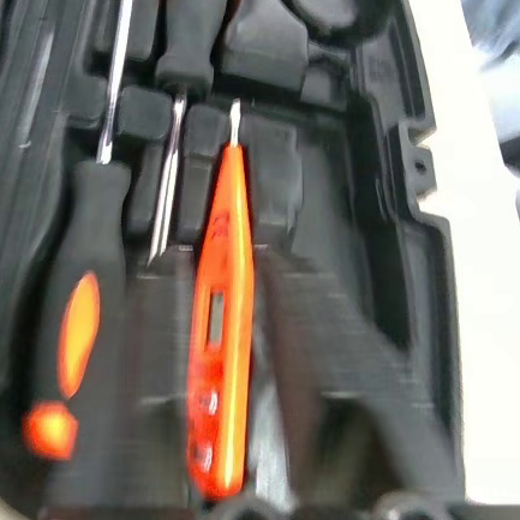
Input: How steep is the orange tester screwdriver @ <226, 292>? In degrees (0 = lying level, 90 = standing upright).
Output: 1 deg
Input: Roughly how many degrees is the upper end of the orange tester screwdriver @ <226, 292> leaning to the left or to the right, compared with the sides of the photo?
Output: To the right by 3 deg
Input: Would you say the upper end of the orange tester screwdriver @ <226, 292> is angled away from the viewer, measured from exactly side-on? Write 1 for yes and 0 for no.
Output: 1
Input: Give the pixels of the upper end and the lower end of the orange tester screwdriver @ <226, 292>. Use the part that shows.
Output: <234, 101> and <217, 499>
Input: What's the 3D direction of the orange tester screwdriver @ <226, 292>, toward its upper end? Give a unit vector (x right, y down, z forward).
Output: [0.02, -0.93, 0.38]
